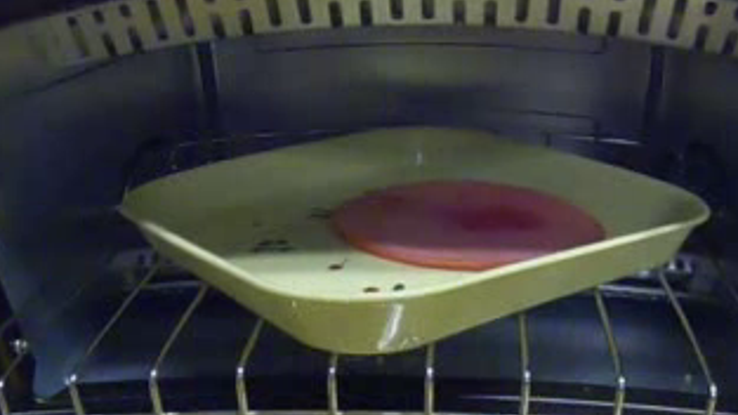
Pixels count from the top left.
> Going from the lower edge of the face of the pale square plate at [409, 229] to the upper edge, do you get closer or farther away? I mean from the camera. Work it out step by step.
Normal (right, down, forward): x=-0.02, y=-0.93, z=-0.38
Result: Farther away
